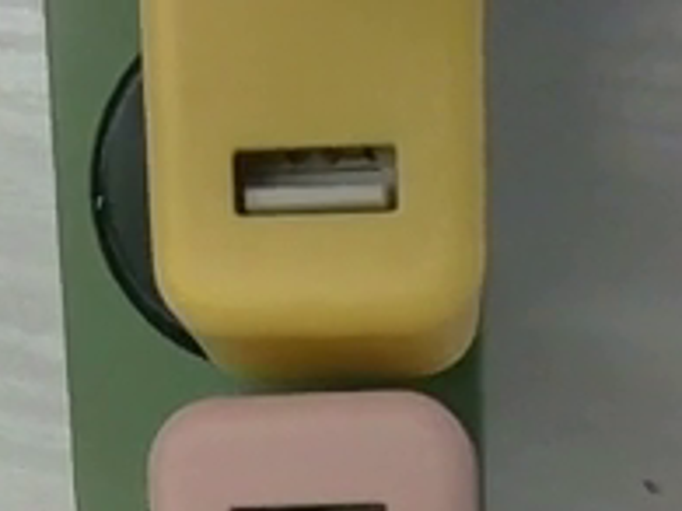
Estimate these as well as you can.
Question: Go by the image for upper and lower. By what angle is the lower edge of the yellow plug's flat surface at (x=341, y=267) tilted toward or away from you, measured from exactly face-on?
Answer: 8° toward me

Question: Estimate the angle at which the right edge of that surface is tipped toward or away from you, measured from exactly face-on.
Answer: 1° toward me

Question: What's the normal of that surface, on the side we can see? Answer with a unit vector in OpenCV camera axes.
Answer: [-0.01, -0.14, -0.99]

